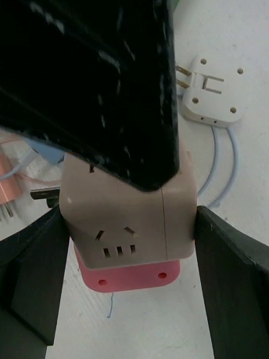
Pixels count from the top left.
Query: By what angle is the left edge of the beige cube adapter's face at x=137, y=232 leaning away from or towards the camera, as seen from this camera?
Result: 6 degrees towards
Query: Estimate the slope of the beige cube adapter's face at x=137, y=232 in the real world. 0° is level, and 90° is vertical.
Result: 48 degrees
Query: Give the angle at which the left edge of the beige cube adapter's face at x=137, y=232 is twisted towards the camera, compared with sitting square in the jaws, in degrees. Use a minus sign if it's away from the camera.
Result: 4
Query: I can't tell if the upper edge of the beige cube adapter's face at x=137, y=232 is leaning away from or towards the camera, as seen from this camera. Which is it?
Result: towards
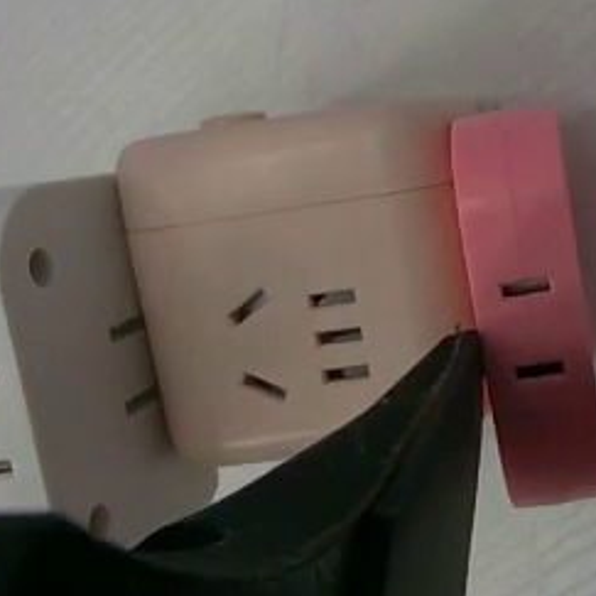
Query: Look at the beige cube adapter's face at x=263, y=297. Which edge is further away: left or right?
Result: left
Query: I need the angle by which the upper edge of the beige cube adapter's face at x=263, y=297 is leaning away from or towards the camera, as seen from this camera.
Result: 15 degrees towards
